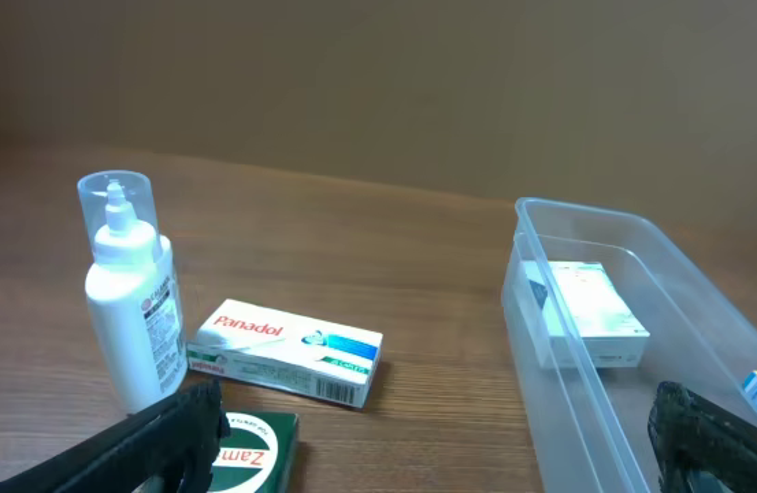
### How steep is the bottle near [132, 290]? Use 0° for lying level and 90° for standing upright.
79°.

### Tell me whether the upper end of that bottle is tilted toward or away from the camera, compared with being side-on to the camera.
Toward.

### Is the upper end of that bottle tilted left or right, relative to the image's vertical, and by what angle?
Left by 8°.

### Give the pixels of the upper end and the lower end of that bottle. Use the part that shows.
[116, 171] and [149, 408]

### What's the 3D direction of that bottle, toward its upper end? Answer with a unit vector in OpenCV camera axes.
(0.06, -0.94, -0.35)

